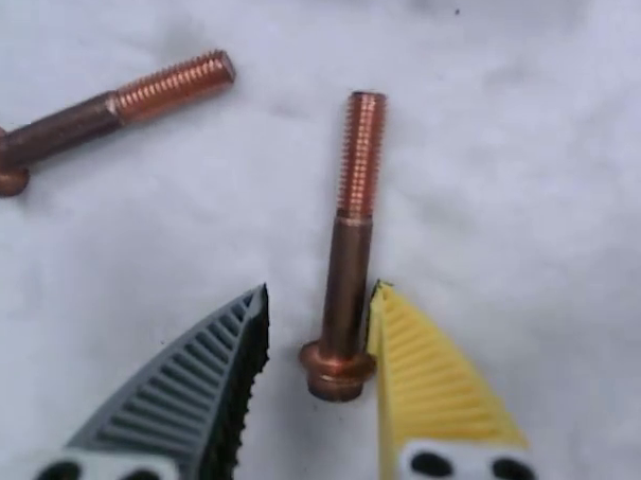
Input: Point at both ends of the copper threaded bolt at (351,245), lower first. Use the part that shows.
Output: (334,401) and (368,92)
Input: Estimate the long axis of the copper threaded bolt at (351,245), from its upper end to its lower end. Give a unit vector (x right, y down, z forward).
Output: [-0.10, 0.97, 0.22]
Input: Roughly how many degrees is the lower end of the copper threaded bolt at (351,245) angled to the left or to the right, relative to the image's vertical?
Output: 6 degrees left
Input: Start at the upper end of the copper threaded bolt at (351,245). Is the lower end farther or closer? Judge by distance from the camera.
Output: farther
